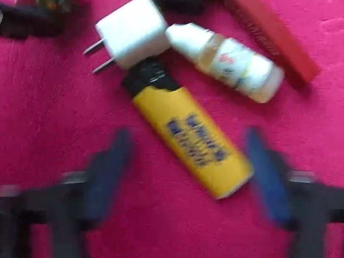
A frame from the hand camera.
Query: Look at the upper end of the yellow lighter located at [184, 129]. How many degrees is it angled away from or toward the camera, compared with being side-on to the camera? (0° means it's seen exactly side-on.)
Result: 2 deg toward the camera.
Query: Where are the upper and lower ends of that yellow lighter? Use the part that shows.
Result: [133, 65] and [238, 190]
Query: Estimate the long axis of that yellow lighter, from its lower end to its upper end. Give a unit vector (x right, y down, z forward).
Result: x=-0.63, y=-0.77, z=0.01
